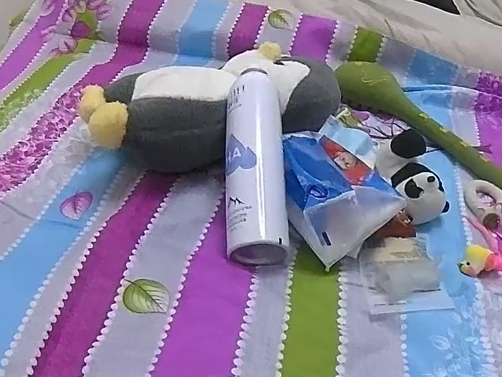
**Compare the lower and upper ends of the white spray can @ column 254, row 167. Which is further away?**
upper

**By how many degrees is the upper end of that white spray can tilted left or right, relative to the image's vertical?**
1° left

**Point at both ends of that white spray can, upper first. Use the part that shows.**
column 254, row 68 and column 259, row 265

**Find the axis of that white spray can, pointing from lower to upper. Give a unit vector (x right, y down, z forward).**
[-0.03, -0.86, 0.51]

